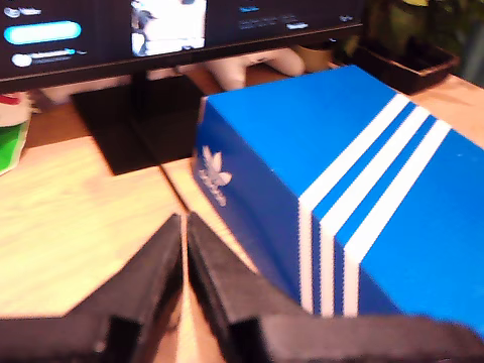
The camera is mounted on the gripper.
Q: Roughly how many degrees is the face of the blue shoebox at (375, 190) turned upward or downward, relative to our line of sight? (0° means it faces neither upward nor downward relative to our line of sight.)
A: Upward by 51°
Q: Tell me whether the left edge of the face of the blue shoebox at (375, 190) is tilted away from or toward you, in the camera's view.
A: Toward me
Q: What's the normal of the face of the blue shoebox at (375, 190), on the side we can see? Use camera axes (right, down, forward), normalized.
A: [0.14, -0.74, -0.66]
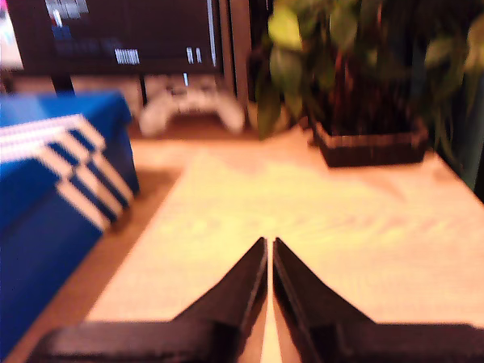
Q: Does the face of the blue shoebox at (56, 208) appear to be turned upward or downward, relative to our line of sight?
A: Downward
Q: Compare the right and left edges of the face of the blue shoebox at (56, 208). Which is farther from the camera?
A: The right edge
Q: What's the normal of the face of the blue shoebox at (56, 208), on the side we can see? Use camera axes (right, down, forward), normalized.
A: [0.98, 0.10, -0.16]
